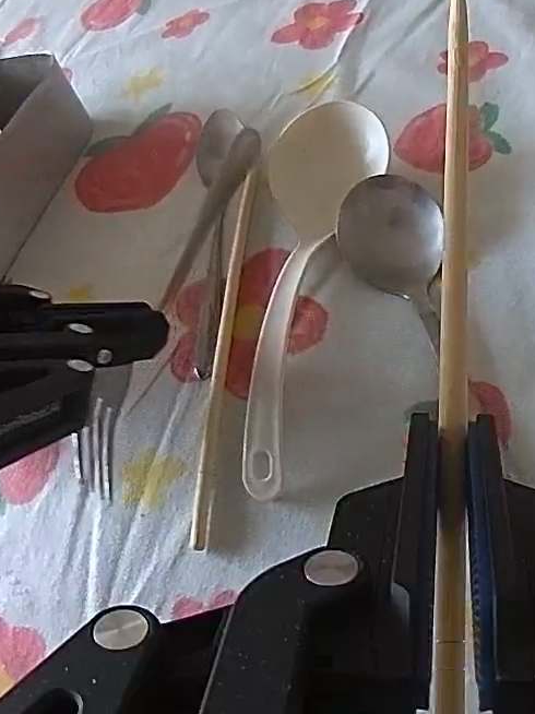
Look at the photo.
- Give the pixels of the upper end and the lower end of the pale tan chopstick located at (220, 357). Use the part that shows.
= (253, 164) and (199, 550)
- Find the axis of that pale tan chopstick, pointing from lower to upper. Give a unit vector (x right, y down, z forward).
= x=0.09, y=-0.86, z=0.50
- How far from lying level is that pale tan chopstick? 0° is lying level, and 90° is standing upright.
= 1 degree
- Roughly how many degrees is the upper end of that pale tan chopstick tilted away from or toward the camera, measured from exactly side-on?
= Away by 32 degrees
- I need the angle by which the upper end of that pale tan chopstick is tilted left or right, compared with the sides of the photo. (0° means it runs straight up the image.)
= Right by 8 degrees
